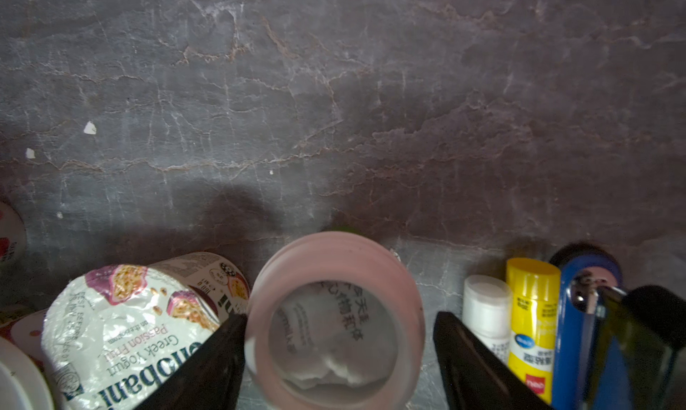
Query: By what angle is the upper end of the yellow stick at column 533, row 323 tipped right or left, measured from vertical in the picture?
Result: 1° right
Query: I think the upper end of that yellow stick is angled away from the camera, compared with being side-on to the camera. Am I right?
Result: no
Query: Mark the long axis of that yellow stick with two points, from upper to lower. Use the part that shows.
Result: column 534, row 259 and column 532, row 397
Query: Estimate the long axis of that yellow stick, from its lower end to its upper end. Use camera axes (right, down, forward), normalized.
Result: [-0.02, -1.00, -0.09]
